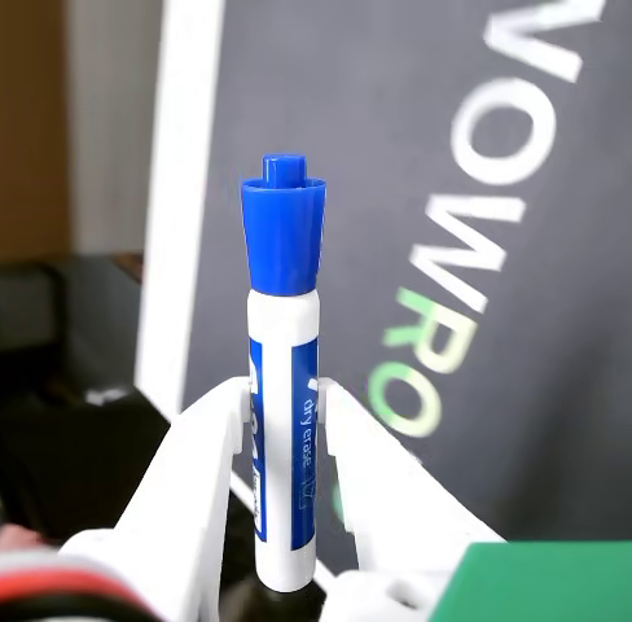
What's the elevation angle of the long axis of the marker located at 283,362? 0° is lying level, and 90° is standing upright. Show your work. Ends: lower 281,591; upper 285,154
Axis, upper to lower (right, down, forward): [-0.04, 0.93, 0.37]
Up: [-0.66, 0.16, -0.73]
Result: 6 degrees
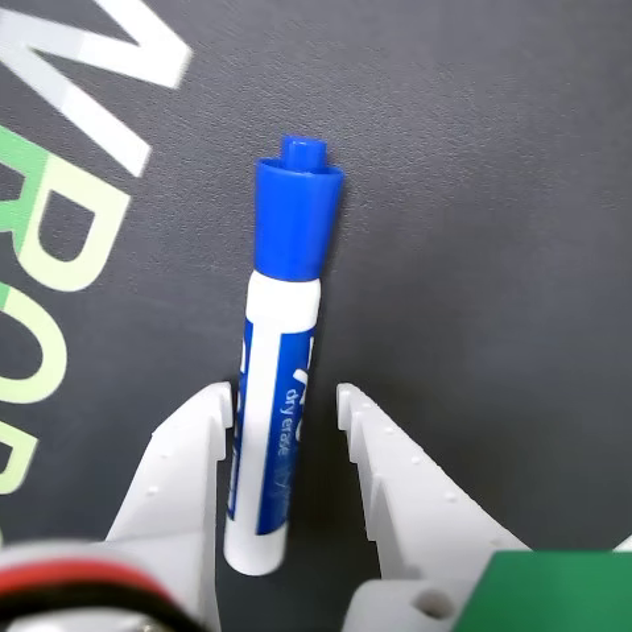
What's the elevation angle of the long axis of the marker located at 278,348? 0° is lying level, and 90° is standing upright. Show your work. Ends: lower 249,574; upper 304,137
Axis, upper to lower (right, down, forward): [-0.14, 0.91, 0.39]
Up: [-0.02, 0.40, -0.92]
Result: 1 degree
